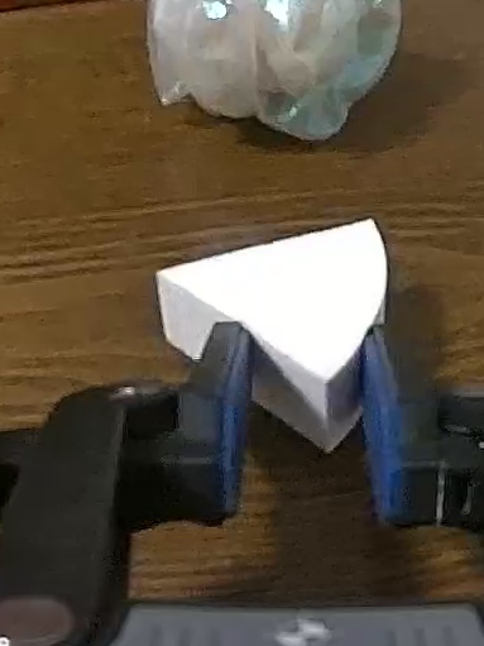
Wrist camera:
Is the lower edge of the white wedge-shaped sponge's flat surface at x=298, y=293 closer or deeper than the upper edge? Closer
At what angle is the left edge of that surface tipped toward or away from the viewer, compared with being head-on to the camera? Away by 2 deg
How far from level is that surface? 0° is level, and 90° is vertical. 5 deg
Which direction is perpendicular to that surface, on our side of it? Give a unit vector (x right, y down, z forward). x=-0.06, y=-0.75, z=-0.66
